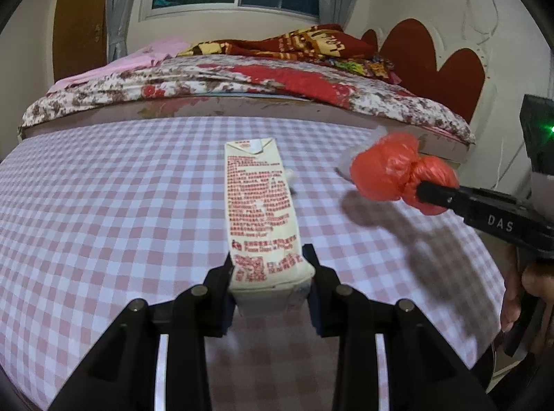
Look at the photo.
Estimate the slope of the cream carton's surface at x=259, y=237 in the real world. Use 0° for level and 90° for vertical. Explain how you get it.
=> Normal (right, down, forward): x=0.09, y=-0.57, z=-0.81
Up: x=0.14, y=-0.72, z=-0.69
Result: 11 degrees.
